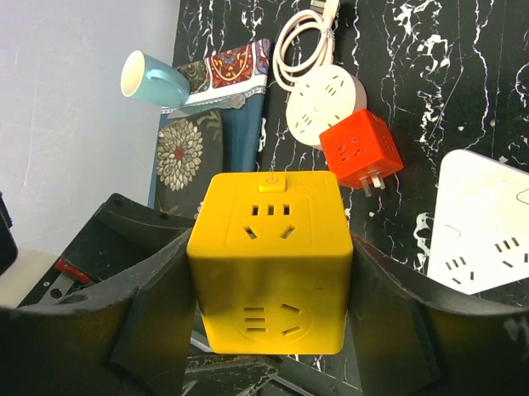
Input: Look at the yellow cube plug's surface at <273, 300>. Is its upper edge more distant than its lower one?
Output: no
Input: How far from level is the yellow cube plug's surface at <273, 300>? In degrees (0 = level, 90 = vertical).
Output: 52°
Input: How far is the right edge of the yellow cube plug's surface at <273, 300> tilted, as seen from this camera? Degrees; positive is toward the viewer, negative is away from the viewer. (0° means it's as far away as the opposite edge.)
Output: 3
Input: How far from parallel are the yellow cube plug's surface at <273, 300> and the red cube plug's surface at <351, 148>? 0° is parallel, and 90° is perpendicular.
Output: 53°
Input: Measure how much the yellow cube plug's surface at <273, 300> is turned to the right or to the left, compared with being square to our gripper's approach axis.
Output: 2° to the left
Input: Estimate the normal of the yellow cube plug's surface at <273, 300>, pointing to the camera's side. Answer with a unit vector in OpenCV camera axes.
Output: x=-0.05, y=0.52, z=-0.85
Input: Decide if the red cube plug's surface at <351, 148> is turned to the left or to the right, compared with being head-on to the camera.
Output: to the left
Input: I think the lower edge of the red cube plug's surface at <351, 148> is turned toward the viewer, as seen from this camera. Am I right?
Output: yes
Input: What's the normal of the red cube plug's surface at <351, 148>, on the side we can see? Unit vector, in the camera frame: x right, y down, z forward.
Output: x=-0.68, y=-0.10, z=-0.73
